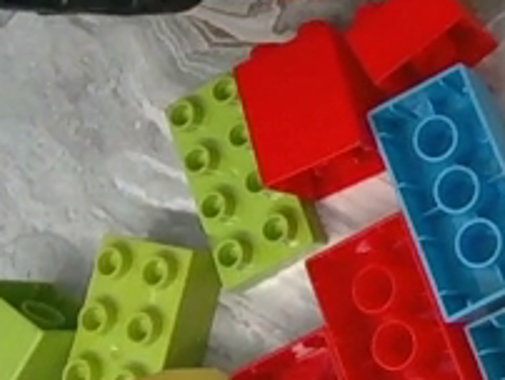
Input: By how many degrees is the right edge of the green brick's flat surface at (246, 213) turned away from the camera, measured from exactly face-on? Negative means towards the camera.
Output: -32
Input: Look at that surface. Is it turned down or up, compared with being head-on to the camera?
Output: up
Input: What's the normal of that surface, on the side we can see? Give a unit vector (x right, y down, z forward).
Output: x=-0.51, y=-0.14, z=-0.85
